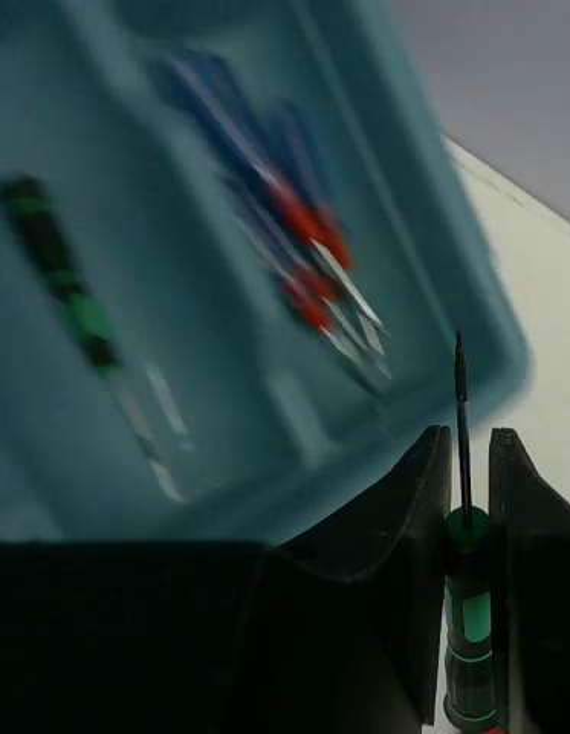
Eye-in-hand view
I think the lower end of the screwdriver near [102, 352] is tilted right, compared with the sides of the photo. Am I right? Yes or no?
Yes.
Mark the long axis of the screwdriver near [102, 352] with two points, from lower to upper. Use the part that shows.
[178, 504] and [13, 178]
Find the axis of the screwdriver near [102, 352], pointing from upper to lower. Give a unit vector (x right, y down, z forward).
(0.38, 0.92, 0.10)
